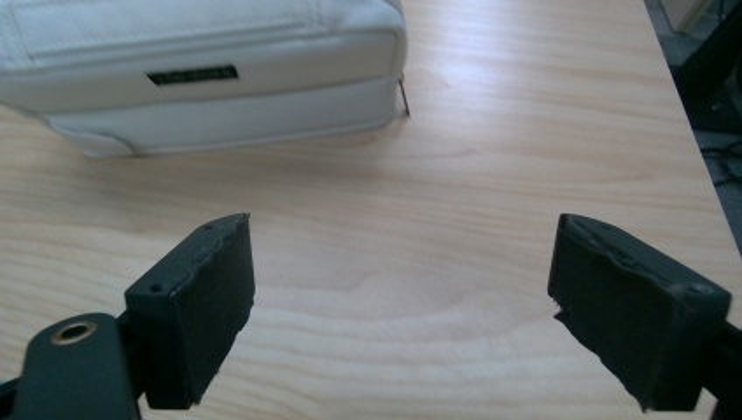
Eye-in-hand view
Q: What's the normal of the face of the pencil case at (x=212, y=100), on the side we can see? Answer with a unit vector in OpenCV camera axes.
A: [0.13, 0.93, -0.36]
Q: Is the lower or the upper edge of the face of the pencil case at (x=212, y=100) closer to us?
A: The upper edge.
